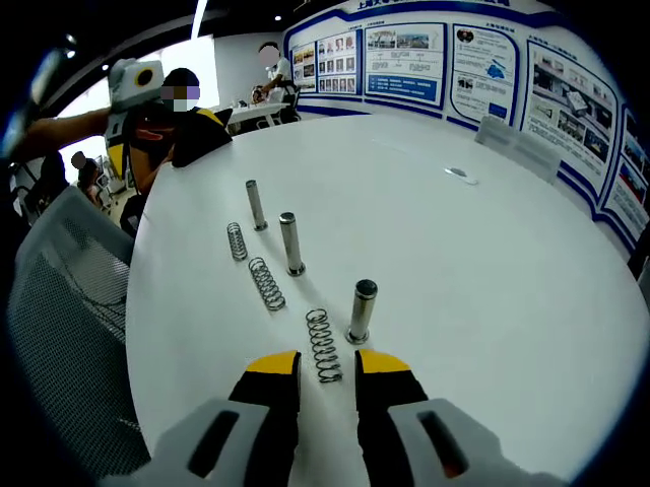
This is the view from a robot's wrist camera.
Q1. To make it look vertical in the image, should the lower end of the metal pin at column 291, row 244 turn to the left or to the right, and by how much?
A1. Turn it 10 degrees left.

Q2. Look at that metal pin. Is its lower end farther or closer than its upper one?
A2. Farther.

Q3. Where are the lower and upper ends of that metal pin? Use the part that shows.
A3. column 297, row 275 and column 286, row 212

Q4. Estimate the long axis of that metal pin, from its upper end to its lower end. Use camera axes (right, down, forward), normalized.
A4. (0.03, 0.74, 0.67)

